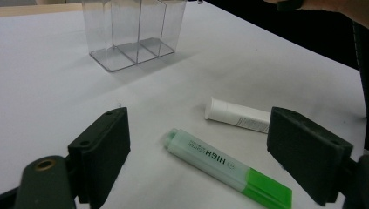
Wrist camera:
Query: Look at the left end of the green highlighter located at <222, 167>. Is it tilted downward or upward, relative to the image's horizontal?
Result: up
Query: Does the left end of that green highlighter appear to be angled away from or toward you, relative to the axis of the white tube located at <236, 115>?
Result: away
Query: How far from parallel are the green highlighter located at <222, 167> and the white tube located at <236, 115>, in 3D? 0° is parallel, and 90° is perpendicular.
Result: 23 degrees
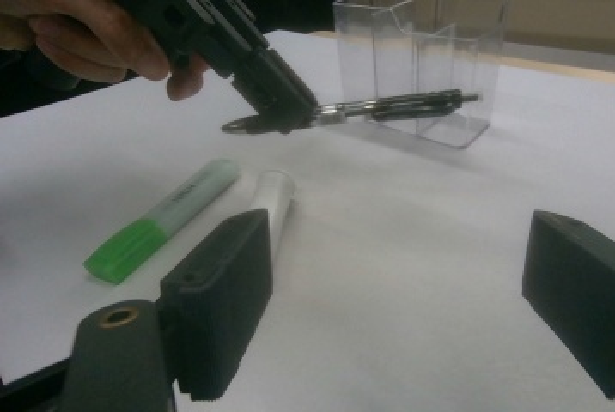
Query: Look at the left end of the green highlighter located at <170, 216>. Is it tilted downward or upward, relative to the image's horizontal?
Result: down
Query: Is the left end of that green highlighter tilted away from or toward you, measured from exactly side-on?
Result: toward
